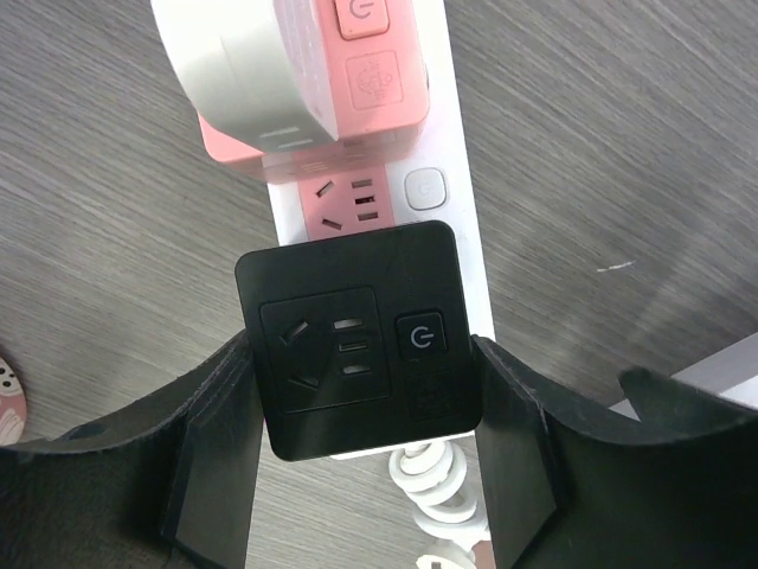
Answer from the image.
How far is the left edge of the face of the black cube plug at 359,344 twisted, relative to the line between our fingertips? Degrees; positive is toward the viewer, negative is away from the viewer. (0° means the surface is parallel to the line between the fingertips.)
1

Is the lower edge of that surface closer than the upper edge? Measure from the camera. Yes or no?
No

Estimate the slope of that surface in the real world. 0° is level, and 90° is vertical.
10 degrees

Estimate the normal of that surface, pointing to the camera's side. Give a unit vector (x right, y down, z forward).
x=0.02, y=0.12, z=-0.99

